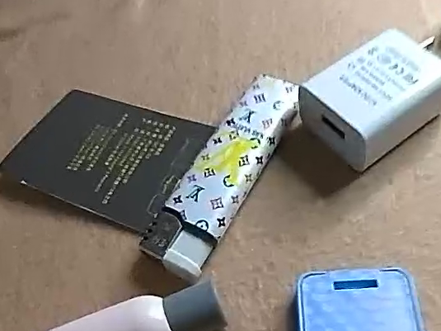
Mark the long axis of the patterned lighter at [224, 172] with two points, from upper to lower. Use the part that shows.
[286, 78] and [167, 270]
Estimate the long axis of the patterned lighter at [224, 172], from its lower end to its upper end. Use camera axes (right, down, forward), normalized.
(0.49, -0.77, 0.41)
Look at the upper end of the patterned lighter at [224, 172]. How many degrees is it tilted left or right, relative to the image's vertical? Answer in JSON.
{"direction": "right", "degrees": 32}
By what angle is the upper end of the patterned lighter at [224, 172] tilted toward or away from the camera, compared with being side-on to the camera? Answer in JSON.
{"direction": "away", "degrees": 25}
